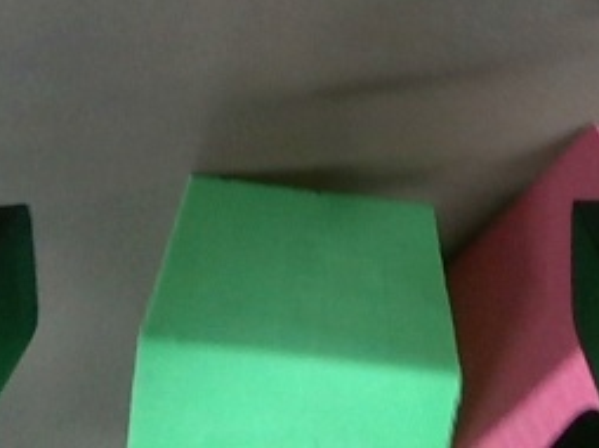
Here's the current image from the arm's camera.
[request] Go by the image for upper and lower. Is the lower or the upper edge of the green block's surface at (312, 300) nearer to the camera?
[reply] The lower edge
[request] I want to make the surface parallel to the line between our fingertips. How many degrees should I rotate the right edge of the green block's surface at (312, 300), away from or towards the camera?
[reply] Turn it towards the camera by 10°
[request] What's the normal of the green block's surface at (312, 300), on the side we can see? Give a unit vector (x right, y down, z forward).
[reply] (0.13, -0.80, -0.58)
